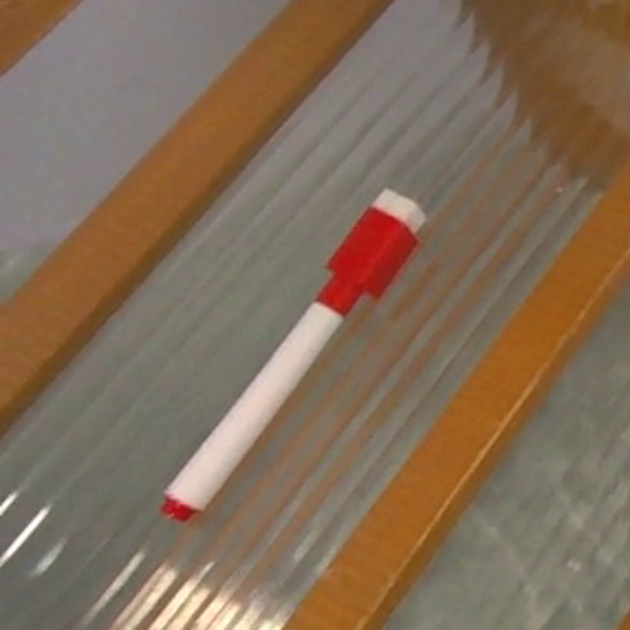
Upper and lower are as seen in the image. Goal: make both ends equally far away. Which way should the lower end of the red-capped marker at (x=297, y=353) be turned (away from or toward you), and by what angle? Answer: turn it away from me by 7 degrees
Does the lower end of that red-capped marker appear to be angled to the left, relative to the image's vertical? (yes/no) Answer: yes
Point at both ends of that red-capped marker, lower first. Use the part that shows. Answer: (x=171, y=518) and (x=414, y=200)
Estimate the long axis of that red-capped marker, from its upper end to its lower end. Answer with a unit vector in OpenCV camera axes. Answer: (-0.56, 0.81, -0.15)
